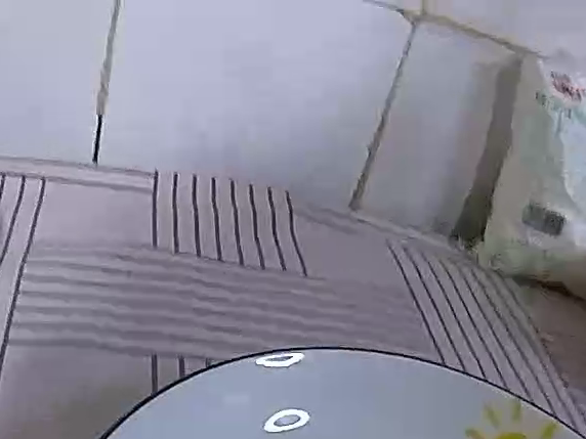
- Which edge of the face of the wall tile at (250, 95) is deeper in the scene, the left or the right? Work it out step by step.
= Normal (right, down, forward): (0.17, 0.43, -0.89)
Result: Right
